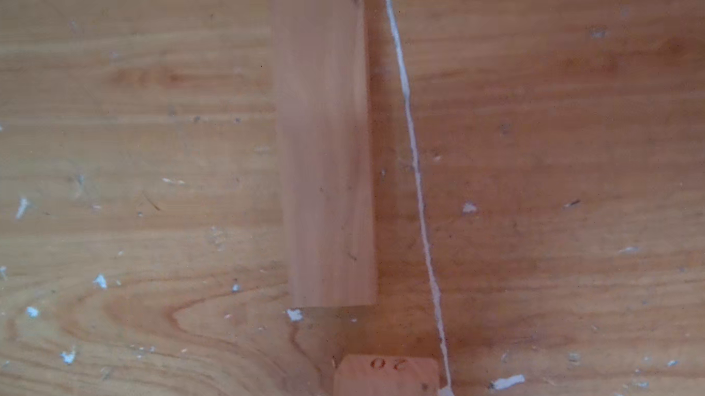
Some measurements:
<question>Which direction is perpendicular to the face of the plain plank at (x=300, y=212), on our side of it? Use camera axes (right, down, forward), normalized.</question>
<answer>[-0.16, -0.16, -0.97]</answer>
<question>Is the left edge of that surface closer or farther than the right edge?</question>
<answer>farther</answer>
